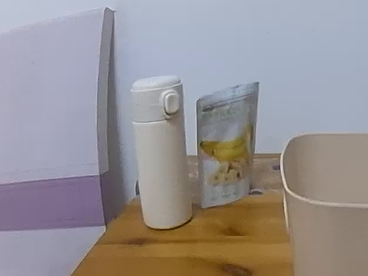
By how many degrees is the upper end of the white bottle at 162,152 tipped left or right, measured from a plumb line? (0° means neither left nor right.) 0 deg.
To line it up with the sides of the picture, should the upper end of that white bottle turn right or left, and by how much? Turn it 6 deg right.
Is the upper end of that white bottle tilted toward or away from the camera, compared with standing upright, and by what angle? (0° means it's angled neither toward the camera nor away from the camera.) 3 deg toward.
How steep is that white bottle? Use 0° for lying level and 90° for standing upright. 87 deg.
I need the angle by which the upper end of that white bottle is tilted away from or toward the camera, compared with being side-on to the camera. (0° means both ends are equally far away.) 19 deg toward.
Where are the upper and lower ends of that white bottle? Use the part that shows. 156,76 and 171,227
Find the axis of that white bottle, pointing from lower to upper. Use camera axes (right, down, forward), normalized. x=-0.09, y=-0.95, z=-0.29
